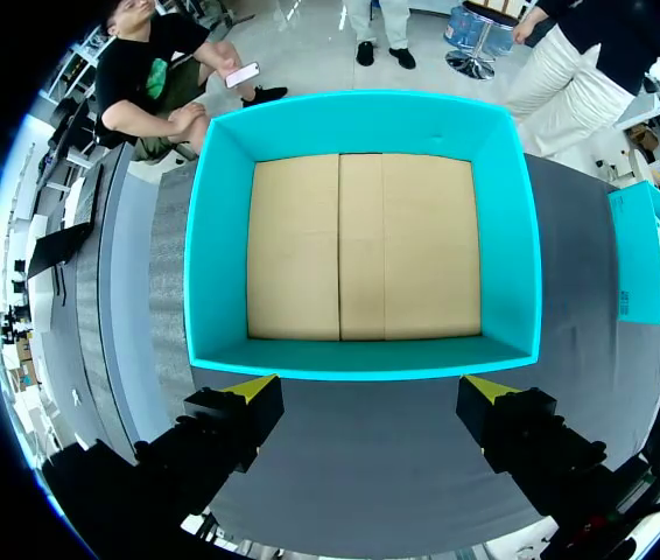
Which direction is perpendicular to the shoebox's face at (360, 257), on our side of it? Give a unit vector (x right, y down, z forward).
[-0.15, -0.03, -0.99]

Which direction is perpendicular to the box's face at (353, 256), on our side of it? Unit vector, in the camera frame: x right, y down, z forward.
[-0.15, -0.03, -0.99]

